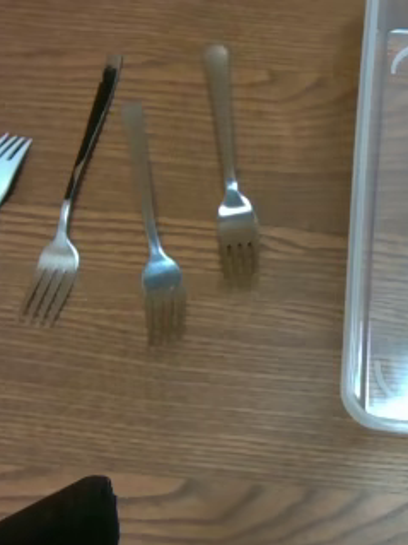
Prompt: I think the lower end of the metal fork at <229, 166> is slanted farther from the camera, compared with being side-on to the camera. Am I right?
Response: No

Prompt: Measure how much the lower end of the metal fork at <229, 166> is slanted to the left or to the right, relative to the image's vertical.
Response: Right by 7 degrees

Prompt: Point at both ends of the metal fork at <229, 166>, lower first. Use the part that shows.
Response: <242, 276> and <214, 45>

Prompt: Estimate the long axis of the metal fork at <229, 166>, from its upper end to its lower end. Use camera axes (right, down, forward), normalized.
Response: (0.08, 0.92, -0.39)

